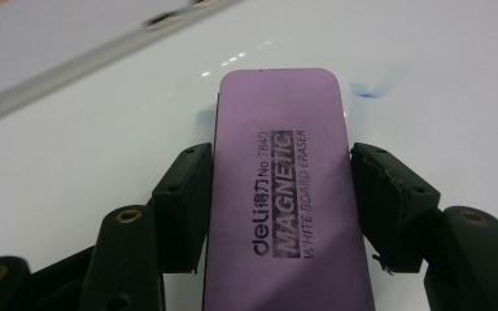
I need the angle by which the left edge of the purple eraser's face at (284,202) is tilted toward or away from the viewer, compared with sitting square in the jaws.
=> 2 degrees away from the viewer
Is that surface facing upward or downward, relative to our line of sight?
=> upward
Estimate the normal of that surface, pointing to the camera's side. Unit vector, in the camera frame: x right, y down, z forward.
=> [-0.05, -0.44, -0.90]
